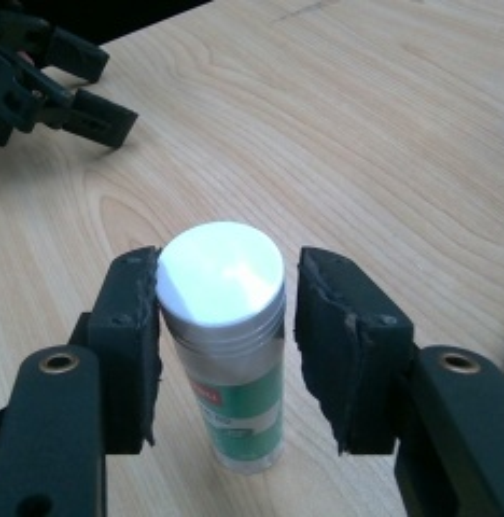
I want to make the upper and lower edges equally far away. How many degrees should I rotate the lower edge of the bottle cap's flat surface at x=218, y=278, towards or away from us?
turn it 36° away from us

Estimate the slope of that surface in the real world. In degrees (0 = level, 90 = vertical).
2°

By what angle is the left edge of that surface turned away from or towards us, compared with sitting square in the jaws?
8° away

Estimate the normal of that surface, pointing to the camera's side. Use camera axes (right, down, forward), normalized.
[-0.03, -0.62, -0.79]

